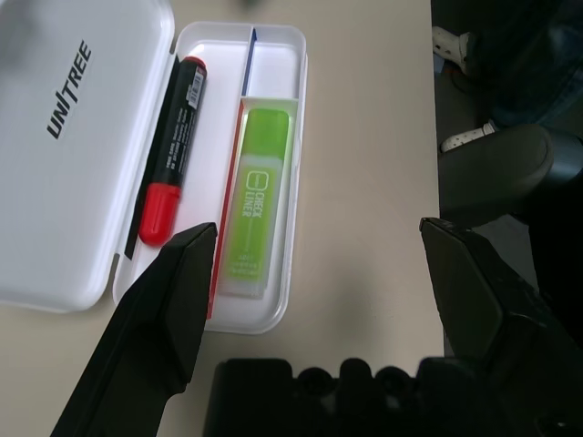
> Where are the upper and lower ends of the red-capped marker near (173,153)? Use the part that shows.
(196,58) and (152,245)
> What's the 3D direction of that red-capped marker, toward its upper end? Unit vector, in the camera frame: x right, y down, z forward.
[0.09, -0.93, 0.35]
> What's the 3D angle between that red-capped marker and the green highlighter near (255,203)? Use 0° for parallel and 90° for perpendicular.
1 degree
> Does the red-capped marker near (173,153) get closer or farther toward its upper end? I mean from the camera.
Farther
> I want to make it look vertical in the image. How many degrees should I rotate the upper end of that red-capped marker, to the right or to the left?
Turn it 13 degrees left
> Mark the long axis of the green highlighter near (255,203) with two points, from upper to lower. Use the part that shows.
(269,108) and (240,296)
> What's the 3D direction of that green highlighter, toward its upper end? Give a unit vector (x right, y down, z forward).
[0.11, -0.93, 0.36]
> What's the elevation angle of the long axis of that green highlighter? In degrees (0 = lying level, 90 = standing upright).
0 degrees
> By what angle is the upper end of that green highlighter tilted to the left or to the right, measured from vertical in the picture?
9 degrees right
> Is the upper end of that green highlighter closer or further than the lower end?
Further
